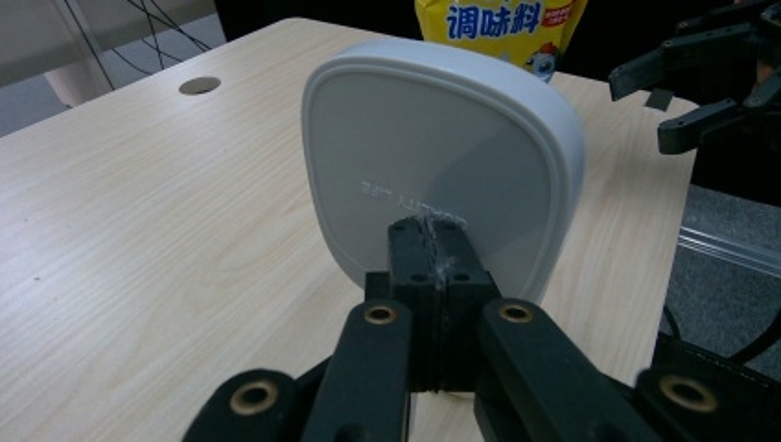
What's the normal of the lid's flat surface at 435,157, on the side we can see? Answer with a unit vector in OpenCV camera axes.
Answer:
(-0.49, 0.50, -0.71)
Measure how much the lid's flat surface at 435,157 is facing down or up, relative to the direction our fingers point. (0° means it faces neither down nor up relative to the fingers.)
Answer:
down by 18°
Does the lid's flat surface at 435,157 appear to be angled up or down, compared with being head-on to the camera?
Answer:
down
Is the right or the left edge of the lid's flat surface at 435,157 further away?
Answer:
left
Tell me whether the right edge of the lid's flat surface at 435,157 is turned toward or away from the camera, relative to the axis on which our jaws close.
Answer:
toward
